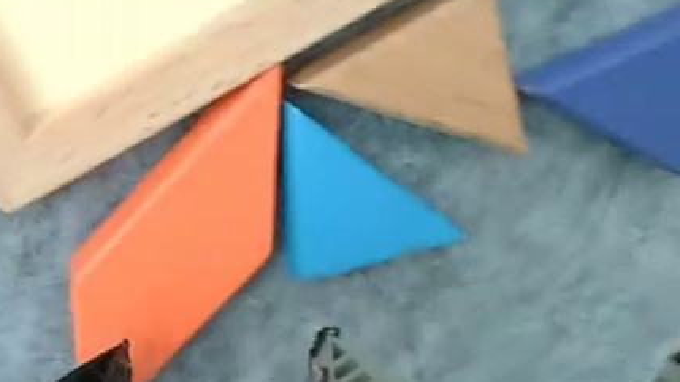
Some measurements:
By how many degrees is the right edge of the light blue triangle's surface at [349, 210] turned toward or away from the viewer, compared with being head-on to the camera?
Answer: away from the viewer by 27 deg
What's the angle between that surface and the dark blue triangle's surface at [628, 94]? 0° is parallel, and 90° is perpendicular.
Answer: 2 deg
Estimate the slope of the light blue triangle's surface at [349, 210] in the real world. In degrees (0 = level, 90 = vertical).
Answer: 2 deg
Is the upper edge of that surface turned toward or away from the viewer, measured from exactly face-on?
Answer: toward the viewer
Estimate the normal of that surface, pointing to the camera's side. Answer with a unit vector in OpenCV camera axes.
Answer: (0.40, 0.36, -0.84)
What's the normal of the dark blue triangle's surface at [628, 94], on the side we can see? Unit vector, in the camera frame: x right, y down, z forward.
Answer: (0.43, 0.34, -0.84)
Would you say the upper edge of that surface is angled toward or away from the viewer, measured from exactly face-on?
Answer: toward the viewer
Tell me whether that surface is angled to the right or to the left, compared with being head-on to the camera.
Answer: to the right
